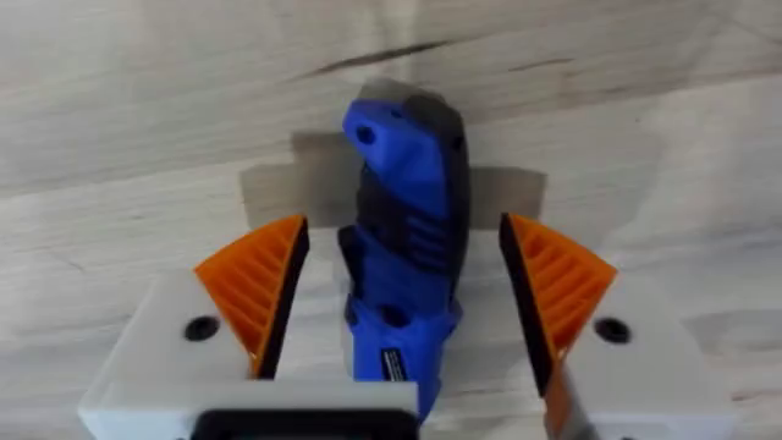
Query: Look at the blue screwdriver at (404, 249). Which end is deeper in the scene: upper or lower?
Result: lower
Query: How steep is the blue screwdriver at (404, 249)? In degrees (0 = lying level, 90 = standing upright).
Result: 4°
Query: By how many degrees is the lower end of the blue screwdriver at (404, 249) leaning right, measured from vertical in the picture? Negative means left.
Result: -3
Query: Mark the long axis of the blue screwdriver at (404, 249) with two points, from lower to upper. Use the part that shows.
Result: (394, 419) and (413, 89)
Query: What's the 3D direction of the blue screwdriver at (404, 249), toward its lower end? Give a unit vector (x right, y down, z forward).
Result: [-0.03, 0.87, 0.50]
